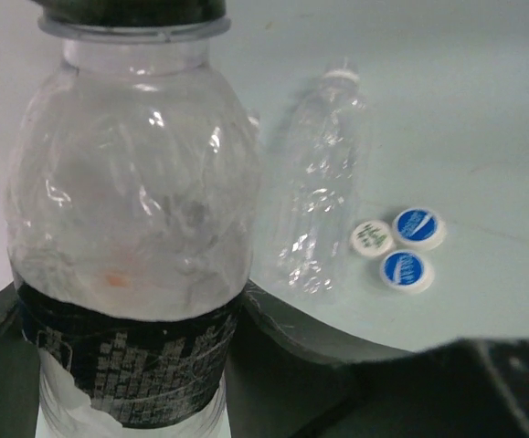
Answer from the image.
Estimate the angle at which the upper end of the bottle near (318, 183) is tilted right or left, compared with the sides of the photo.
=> Right by 10 degrees
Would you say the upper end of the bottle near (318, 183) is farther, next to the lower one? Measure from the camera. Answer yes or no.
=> Yes
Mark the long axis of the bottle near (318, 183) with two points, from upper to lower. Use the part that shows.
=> (340, 58) and (298, 298)
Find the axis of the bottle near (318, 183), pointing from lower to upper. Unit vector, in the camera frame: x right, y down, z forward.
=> x=0.18, y=-0.94, z=0.27
